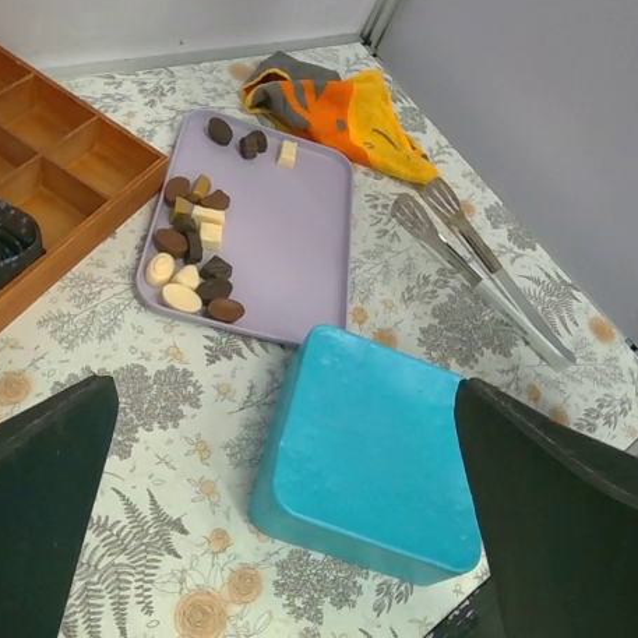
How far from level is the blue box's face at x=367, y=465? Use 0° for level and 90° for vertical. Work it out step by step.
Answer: Normal (right, down, forward): [0.35, -0.53, -0.77]
Up: [0.36, -0.51, -0.78]
Result: 1 degree.
